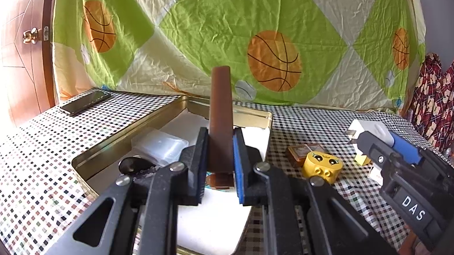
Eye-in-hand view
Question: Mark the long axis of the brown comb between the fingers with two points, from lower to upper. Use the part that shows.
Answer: x=220, y=172 and x=221, y=66

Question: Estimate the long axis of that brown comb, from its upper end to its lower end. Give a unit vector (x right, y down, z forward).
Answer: (0.01, 0.89, -0.46)

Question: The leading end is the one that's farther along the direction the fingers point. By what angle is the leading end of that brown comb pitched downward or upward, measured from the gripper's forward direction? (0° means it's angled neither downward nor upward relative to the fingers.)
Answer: upward by 35 deg

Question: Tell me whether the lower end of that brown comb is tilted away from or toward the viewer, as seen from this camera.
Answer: toward the viewer

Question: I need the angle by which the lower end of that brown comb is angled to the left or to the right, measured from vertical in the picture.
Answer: to the left by 1 deg

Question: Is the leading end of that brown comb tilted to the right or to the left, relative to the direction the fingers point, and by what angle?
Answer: to the right by 1 deg

